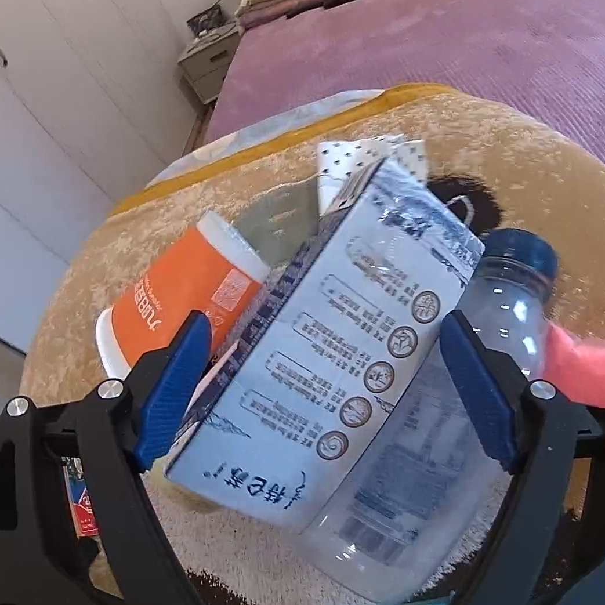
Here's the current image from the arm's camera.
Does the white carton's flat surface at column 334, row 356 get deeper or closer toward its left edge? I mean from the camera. Closer
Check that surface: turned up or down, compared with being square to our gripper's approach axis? Up
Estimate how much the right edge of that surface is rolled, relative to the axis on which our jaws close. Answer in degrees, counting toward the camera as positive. -16
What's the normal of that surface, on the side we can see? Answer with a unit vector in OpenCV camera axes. x=0.22, y=-0.01, z=-0.98
